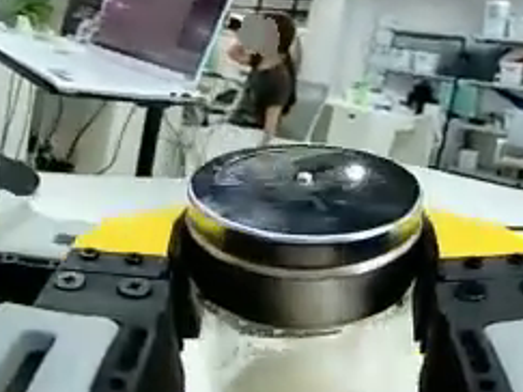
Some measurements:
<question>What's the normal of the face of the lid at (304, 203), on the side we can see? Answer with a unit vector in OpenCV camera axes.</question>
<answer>[0.01, -0.85, -0.53]</answer>
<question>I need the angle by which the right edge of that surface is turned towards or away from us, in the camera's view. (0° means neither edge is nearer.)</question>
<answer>4° away from us</answer>
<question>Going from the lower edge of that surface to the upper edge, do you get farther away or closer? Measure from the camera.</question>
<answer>Farther away</answer>
